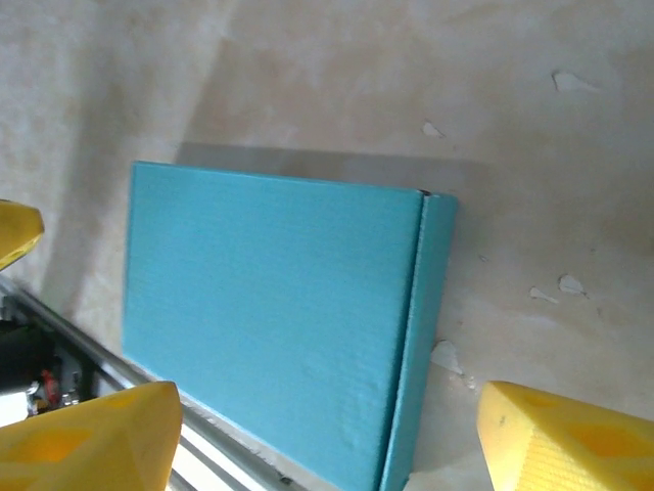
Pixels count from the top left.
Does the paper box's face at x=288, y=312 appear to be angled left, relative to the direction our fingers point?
Yes
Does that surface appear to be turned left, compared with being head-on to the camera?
Yes
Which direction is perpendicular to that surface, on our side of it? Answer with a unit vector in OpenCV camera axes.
[-0.57, 0.02, -0.82]
